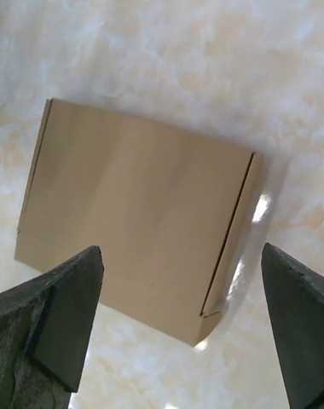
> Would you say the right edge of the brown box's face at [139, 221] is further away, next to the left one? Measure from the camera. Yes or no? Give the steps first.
Normal (right, down, forward): x=-0.42, y=0.01, z=-0.91
Result: no
